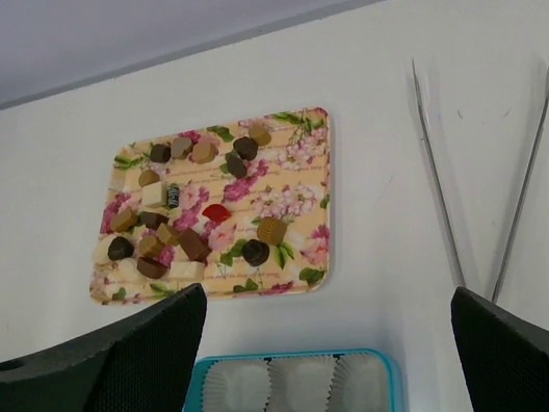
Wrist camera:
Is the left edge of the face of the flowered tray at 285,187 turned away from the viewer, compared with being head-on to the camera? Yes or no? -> Yes.
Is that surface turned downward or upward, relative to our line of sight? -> Upward.
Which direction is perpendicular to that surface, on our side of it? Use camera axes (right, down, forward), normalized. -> (-0.40, -0.39, -0.83)
